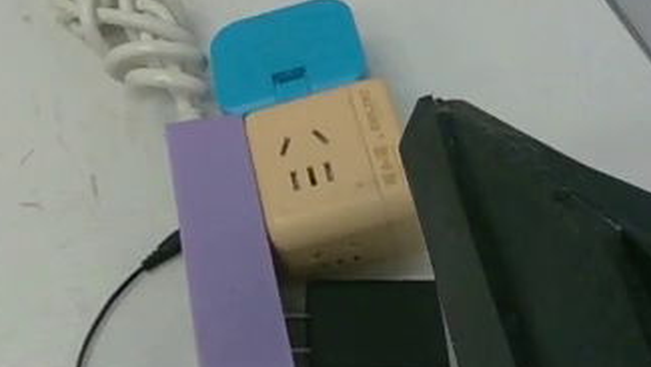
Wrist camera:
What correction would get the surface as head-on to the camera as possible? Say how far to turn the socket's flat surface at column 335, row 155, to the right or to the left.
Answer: turn it 6 degrees right
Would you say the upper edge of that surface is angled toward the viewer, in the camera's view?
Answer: no
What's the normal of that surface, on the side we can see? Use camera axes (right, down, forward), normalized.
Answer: x=-0.11, y=-0.40, z=-0.91
